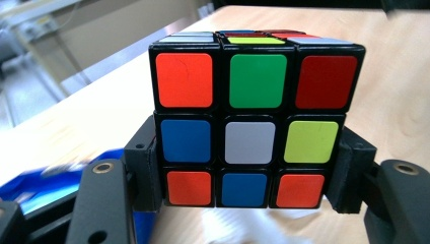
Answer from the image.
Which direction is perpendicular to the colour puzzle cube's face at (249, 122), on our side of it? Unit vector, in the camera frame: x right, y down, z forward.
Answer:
x=-0.03, y=0.39, z=-0.92
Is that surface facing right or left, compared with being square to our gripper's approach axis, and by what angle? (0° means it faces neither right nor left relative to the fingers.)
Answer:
left by 2 deg
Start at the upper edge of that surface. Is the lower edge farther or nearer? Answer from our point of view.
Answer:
farther
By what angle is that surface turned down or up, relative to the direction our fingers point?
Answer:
down by 5 deg
